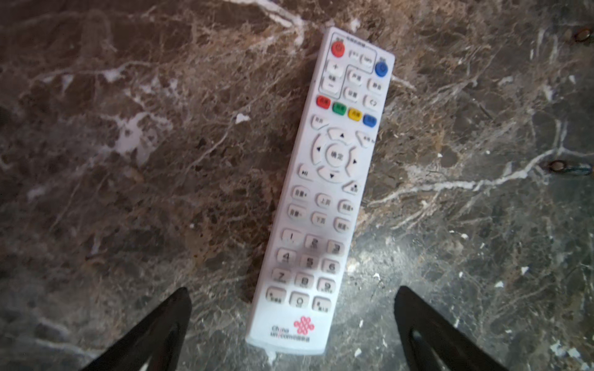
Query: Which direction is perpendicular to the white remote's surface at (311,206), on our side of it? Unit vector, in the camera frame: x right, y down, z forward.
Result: x=0.24, y=0.03, z=-0.97
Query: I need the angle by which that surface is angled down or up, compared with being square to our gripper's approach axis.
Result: Up by 26 degrees
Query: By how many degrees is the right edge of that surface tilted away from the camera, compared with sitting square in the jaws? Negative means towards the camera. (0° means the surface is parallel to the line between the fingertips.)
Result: 11
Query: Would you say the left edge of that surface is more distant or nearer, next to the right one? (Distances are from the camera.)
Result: Nearer
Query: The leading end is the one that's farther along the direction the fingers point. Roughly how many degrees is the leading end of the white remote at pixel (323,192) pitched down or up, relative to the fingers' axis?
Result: Up by 61 degrees
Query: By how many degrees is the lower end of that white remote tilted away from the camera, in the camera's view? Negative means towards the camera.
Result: -2
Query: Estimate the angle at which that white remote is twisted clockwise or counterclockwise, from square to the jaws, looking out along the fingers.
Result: Clockwise by 16 degrees
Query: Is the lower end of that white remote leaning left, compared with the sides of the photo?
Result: Yes
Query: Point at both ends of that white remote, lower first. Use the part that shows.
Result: (286,358) and (358,30)
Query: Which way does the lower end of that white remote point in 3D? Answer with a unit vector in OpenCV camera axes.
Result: x=-0.23, y=0.97, z=-0.02
